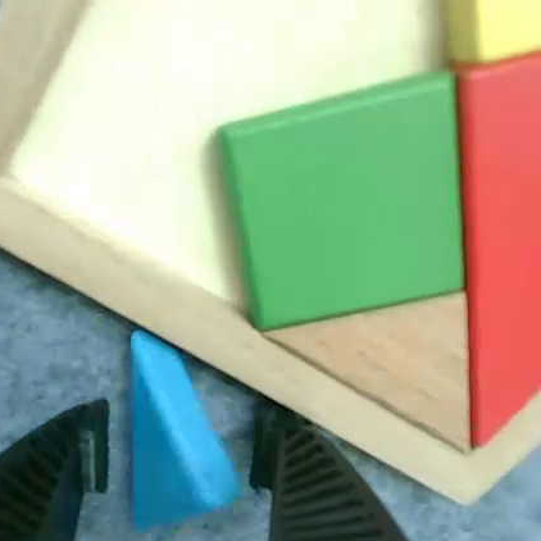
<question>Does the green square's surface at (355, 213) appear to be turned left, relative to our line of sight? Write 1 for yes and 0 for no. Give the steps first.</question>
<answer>Normal (right, down, forward): [0.18, 0.32, -0.93]
Result: 0</answer>
